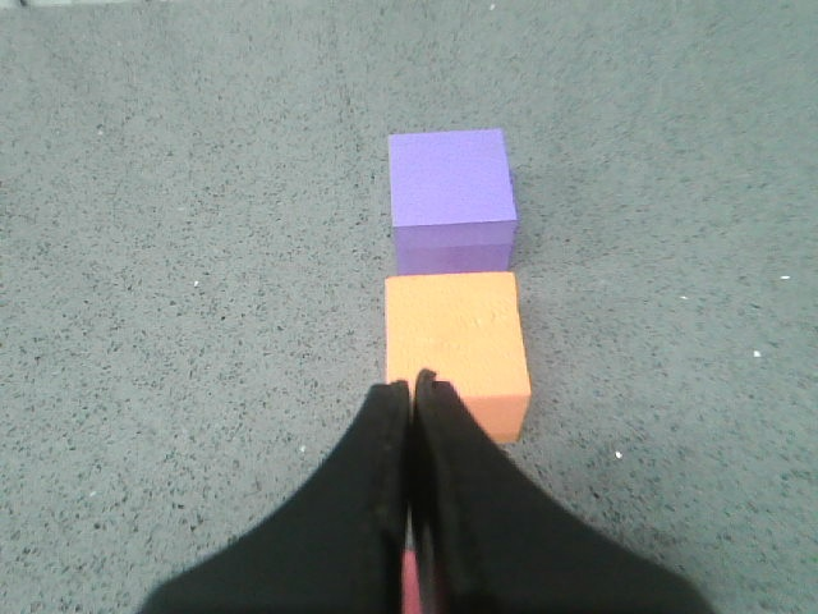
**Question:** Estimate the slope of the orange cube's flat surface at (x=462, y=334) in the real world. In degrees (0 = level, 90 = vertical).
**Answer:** 2°

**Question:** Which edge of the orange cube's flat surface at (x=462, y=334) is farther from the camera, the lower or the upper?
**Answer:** Upper

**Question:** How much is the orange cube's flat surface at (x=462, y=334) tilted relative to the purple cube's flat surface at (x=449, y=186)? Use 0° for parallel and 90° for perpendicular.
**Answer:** 1°

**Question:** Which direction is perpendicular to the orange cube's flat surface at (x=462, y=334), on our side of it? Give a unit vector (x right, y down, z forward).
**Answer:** [-0.07, -0.47, -0.88]

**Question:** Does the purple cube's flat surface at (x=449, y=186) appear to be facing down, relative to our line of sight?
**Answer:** Nope

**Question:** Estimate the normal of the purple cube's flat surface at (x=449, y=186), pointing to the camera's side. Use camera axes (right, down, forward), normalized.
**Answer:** [-0.05, -0.47, -0.88]

